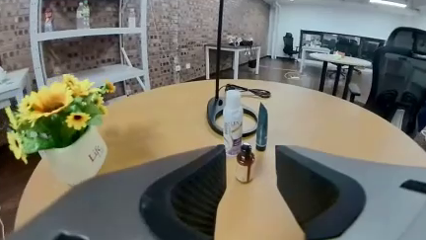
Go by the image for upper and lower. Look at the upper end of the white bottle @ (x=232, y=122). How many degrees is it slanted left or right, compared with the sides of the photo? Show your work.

Ends: upper (x=233, y=90); lower (x=232, y=155)
Result: 0°

